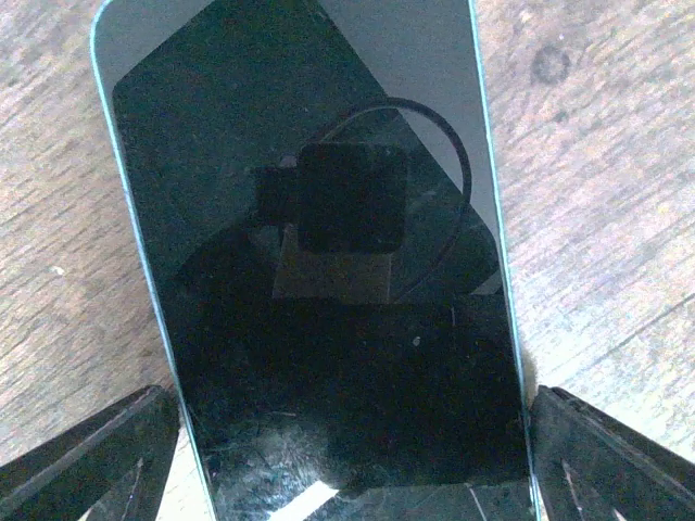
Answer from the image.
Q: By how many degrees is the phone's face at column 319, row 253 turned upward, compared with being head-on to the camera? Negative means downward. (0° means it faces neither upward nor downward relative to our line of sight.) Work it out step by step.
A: Normal (right, down, forward): x=0.02, y=0.12, z=-0.99
Result: -6
